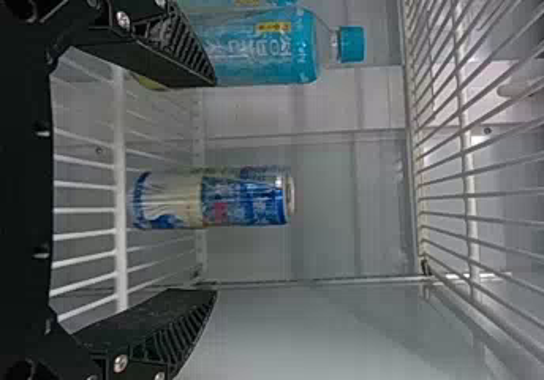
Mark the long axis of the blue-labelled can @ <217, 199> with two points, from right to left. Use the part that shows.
<294, 194> and <129, 205>
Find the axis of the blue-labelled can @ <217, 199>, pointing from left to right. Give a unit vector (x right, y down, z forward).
[0.98, -0.07, -0.20]
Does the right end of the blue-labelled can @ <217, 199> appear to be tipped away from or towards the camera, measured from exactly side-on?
Towards the camera.
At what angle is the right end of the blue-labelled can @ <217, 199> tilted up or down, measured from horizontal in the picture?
4° up.
